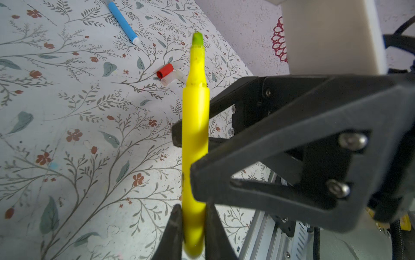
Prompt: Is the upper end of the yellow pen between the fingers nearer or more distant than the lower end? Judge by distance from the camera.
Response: Nearer

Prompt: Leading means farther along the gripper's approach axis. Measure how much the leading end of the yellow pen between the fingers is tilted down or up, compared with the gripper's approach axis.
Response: Up by 68 degrees

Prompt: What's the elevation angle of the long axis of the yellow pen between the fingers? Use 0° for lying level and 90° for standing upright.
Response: 32 degrees

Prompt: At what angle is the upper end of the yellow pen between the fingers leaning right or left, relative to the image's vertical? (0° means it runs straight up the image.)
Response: Right by 3 degrees

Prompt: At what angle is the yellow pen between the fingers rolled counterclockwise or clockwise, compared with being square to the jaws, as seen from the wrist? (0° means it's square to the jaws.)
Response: Clockwise by 4 degrees

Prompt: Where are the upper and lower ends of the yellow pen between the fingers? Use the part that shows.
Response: x=199, y=31 and x=187, y=257

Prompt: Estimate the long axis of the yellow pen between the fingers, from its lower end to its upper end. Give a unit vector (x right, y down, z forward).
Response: [0.07, -0.99, -0.09]

